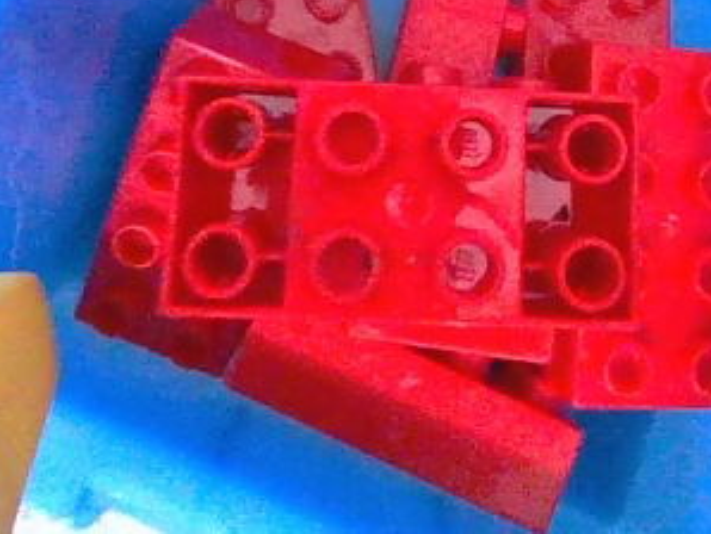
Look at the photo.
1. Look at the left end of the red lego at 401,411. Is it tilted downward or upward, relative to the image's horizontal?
up
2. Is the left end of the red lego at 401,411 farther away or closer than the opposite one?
closer
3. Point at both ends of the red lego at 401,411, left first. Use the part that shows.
243,336 and 567,488
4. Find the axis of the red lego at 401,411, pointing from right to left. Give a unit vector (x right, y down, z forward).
x=-0.90, y=-0.42, z=-0.08
